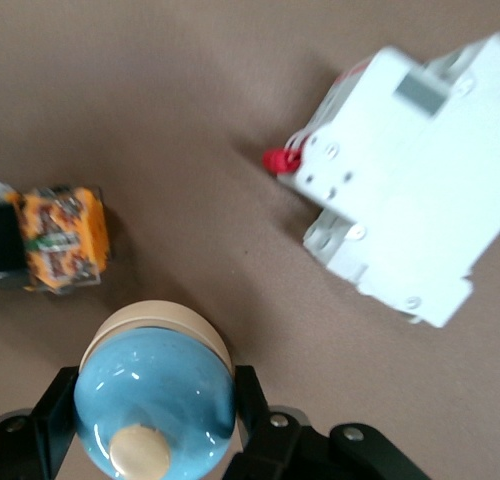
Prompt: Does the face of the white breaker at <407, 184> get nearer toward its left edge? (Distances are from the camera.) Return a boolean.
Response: true

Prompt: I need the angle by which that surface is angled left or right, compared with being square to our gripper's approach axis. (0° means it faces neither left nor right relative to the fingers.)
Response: left by 5 deg

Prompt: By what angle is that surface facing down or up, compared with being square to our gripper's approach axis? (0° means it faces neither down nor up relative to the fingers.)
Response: down by 6 deg

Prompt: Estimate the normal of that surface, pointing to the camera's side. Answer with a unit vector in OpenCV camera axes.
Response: x=0.10, y=0.21, z=-0.97

